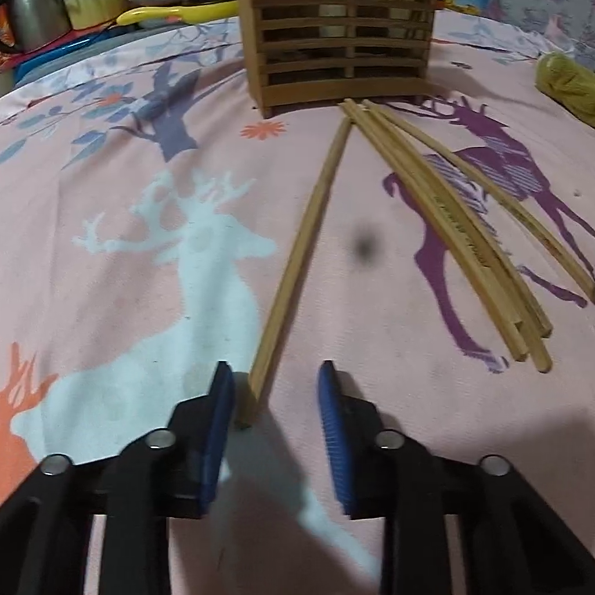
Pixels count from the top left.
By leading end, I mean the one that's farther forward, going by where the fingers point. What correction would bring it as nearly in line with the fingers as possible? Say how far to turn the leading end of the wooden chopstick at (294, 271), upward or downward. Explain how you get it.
Ends: upper (345, 117); lower (242, 425)
Axis, lower to upper (right, down, forward): (0.25, -0.81, 0.53)
Fingers: (-0.07, -0.30, 0.95)
Result: Turn it 40° down.
